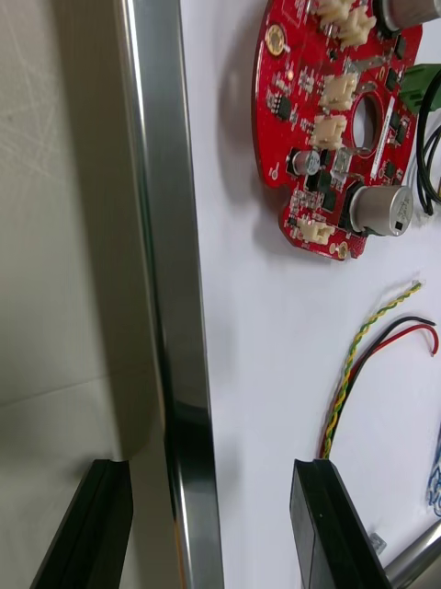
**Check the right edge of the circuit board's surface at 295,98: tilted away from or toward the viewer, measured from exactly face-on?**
Away from the viewer

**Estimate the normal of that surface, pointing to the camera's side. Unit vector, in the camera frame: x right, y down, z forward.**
[0.64, 0.25, -0.73]

